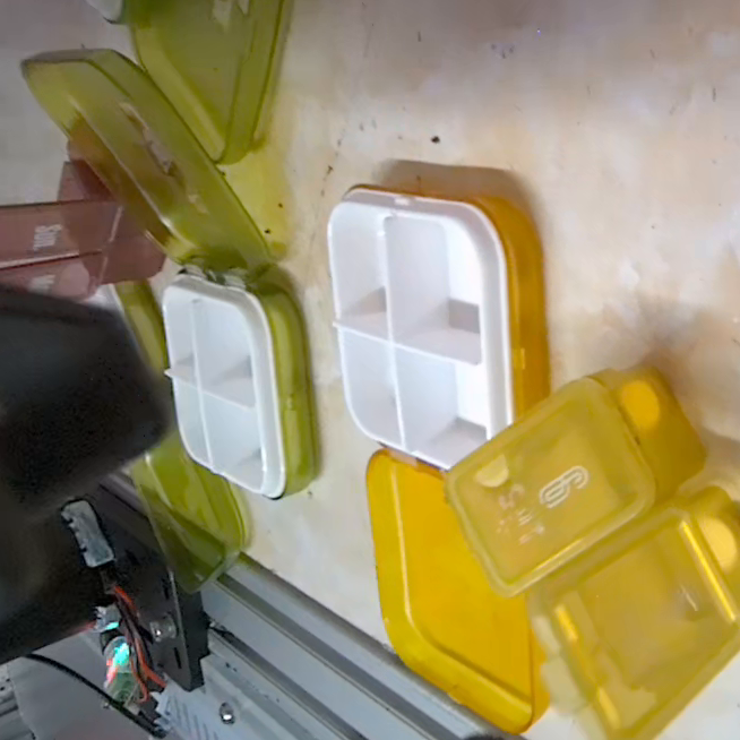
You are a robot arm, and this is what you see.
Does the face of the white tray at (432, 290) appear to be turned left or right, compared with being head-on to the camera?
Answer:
Left
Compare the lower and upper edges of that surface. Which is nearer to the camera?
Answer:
The upper edge
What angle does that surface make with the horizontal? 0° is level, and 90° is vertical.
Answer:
2 deg
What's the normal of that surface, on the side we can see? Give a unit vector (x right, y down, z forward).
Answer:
(-0.85, 0.22, -0.47)
